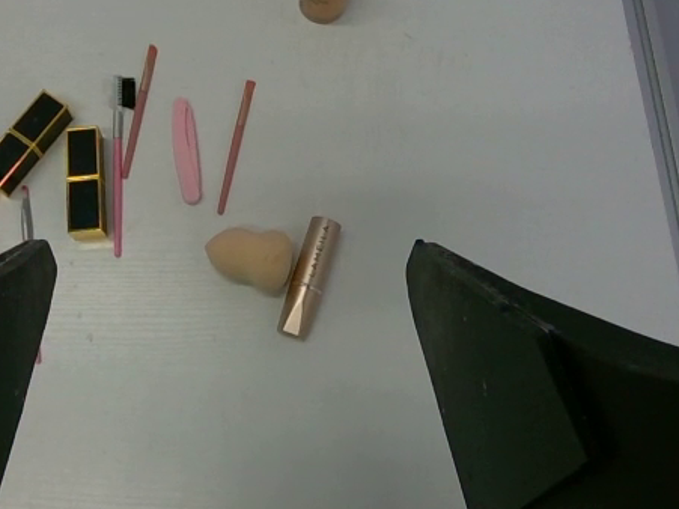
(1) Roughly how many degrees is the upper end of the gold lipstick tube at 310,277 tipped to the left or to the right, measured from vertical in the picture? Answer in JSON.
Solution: {"direction": "right", "degrees": 18}
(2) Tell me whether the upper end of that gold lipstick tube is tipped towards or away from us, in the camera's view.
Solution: Away
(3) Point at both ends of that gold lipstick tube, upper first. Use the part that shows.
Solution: 328,218 and 291,336
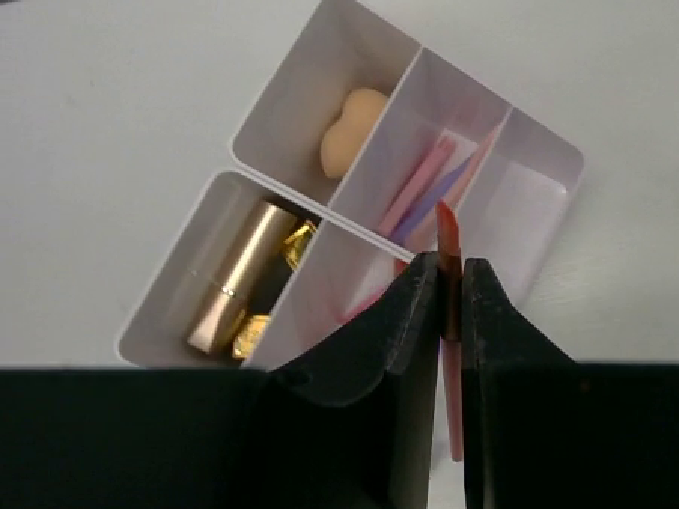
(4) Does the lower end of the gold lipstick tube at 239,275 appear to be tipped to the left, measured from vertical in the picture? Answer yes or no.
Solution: Yes
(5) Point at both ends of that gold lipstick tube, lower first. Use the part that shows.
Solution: 201,350 and 275,205
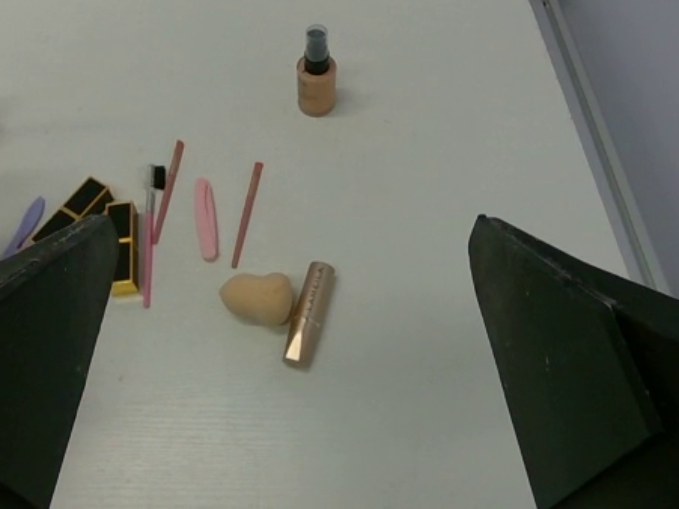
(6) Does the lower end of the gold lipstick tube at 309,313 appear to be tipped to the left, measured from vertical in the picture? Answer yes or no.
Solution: Yes
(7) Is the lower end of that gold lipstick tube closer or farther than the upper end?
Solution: Closer
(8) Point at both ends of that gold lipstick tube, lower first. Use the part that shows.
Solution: 294,366 and 325,263
